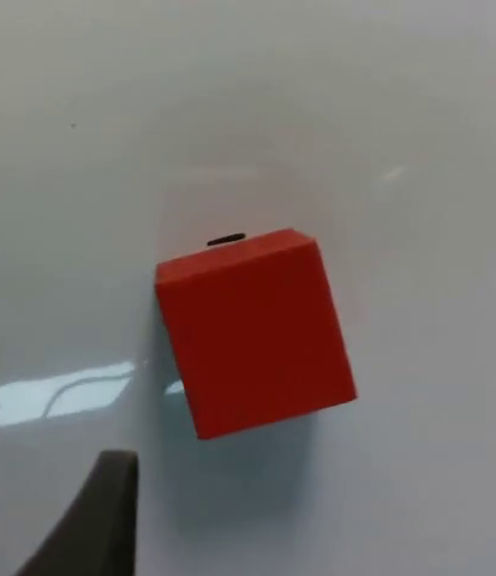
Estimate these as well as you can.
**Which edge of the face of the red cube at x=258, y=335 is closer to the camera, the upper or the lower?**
upper

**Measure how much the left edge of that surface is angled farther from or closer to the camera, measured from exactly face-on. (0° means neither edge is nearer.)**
closer by 6°

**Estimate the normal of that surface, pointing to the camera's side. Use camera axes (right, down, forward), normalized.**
(0.09, 0.12, -0.99)

